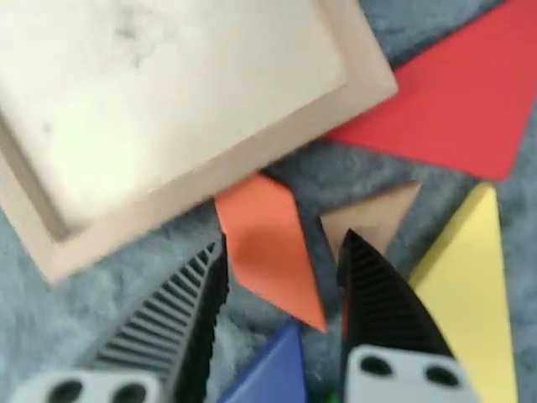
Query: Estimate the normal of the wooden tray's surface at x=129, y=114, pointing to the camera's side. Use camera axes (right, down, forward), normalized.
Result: x=-0.04, y=0.14, z=-0.99
